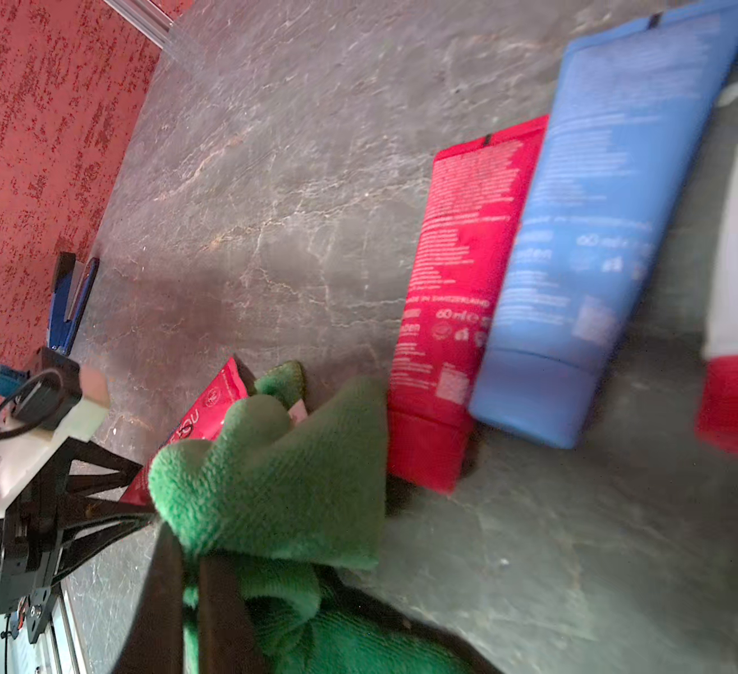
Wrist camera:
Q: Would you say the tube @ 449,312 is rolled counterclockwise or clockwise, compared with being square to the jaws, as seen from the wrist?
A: CW
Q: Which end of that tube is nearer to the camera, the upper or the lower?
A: Lower
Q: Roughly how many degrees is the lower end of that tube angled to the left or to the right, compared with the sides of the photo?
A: 12 degrees left
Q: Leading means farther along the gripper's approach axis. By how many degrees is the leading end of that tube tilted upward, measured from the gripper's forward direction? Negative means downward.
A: 50
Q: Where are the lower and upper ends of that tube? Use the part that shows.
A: 413,483 and 489,121
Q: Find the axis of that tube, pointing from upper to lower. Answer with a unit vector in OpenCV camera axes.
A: [-0.23, 0.92, -0.33]
